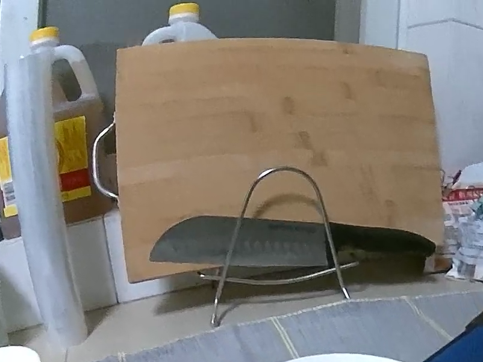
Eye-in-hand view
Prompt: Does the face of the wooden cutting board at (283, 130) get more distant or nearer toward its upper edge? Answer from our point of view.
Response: more distant

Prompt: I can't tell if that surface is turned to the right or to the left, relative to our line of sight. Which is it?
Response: to the right

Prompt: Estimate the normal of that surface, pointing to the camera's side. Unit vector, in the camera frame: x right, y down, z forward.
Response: (0.17, -0.18, -0.97)

